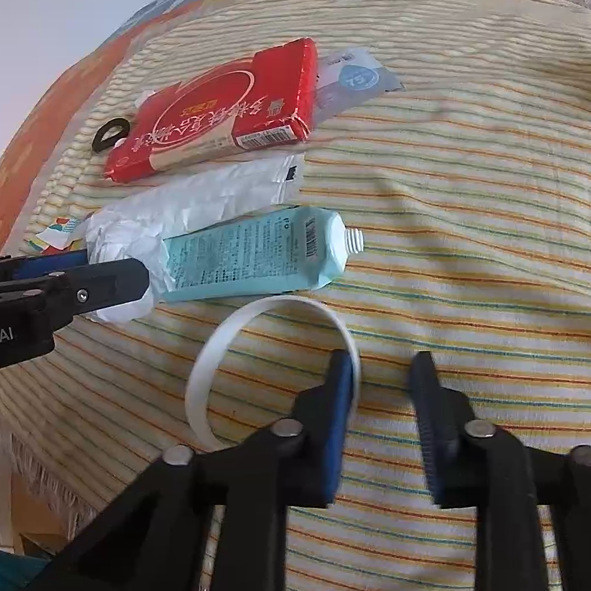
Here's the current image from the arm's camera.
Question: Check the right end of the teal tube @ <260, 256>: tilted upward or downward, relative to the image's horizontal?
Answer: upward

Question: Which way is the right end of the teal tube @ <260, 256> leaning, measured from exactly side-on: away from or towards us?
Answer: towards us

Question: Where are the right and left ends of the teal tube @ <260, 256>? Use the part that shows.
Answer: <362, 238> and <159, 274>

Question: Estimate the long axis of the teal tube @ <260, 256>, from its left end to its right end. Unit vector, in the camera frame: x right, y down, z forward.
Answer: x=0.90, y=-0.11, z=-0.42

